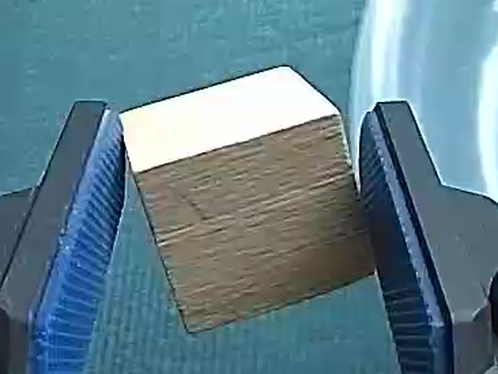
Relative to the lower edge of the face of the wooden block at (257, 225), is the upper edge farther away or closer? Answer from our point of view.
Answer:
closer
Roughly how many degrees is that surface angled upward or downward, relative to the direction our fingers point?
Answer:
upward by 14 degrees
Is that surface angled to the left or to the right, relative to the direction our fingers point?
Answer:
to the right
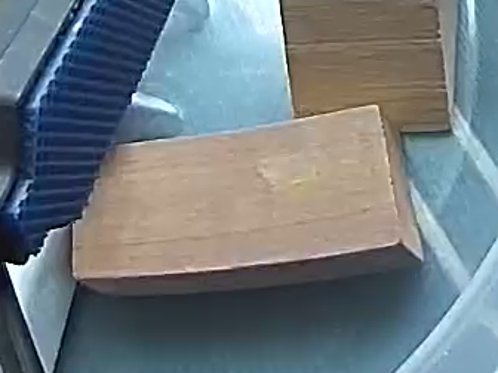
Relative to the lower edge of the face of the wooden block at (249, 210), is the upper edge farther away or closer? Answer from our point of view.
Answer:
farther away
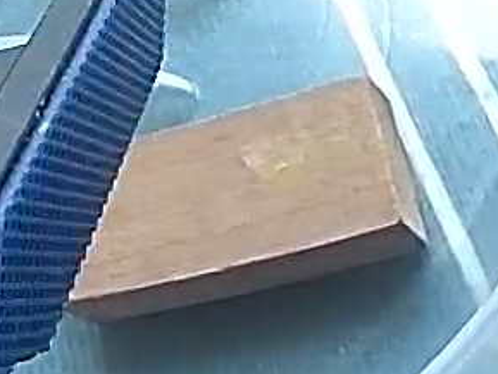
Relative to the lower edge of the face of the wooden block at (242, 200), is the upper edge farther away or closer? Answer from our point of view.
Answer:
farther away
